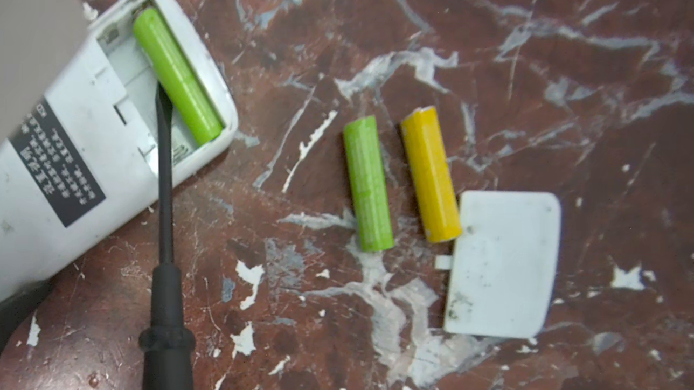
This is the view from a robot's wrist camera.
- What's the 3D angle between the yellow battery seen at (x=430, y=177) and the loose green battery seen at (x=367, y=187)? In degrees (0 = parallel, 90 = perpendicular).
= 6 deg
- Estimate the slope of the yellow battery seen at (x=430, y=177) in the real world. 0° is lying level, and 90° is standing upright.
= 0 deg
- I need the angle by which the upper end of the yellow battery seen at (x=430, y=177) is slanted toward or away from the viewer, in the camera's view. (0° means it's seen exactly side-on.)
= 0 deg
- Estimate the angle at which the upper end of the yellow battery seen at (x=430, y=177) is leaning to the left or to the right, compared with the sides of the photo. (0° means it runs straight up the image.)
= 13 deg left
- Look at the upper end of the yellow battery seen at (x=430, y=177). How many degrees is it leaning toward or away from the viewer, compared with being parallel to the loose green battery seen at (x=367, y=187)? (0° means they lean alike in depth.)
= 3 deg toward
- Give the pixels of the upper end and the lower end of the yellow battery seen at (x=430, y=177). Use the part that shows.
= (x=414, y=110) and (x=446, y=241)
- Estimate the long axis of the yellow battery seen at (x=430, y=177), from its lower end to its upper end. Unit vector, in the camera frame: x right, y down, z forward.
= (-0.30, -0.96, 0.02)
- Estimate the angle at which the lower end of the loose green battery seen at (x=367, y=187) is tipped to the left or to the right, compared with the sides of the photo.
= 8 deg right
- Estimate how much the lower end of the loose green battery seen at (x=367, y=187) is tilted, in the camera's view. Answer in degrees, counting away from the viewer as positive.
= -4
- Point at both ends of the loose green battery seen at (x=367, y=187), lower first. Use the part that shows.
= (x=377, y=251) and (x=357, y=119)
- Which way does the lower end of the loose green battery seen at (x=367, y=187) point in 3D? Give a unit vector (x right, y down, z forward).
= (0.20, 0.98, -0.06)
